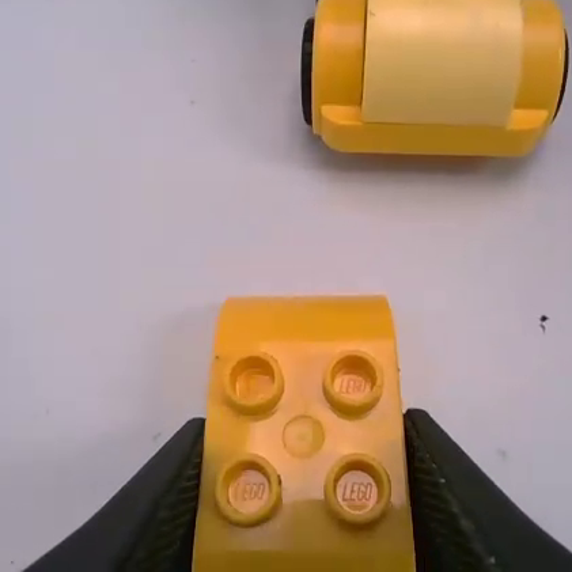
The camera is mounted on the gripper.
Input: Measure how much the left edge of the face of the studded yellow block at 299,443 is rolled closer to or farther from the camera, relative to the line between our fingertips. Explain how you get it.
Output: Normal (right, down, forward): (-0.03, -0.44, -0.90)
Line between the fingertips: (1.00, 0.00, -0.04)
Result: 1 degree closer to the camera
